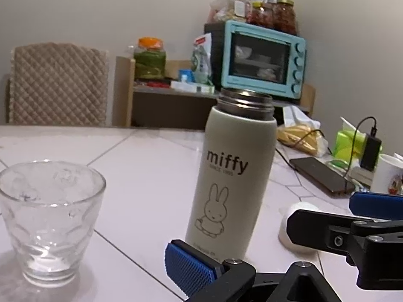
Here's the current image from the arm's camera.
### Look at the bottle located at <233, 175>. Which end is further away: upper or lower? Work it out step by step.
Ends: upper <244, 89>; lower <213, 259>
Axis, lower to upper (right, down, forward): (0.13, -0.96, -0.25)
Result: The lower end

